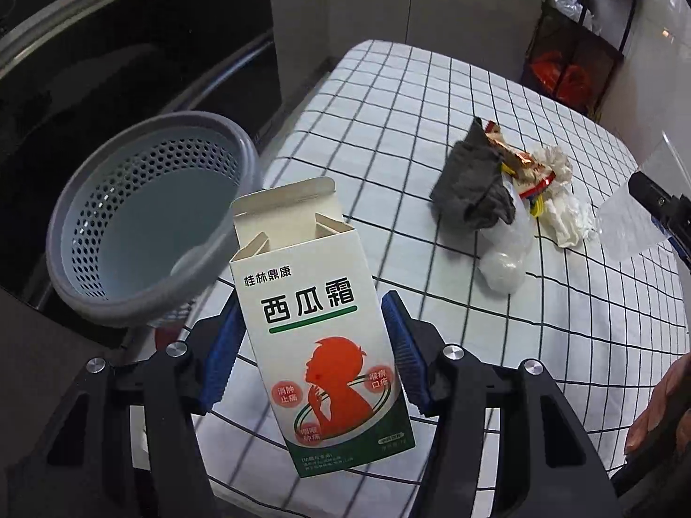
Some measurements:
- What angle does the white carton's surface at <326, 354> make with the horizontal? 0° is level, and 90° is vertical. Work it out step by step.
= Normal (right, down, forward): x=0.14, y=-0.13, z=-0.98
Up: x=0.06, y=-0.46, z=-0.88
Result: 20°
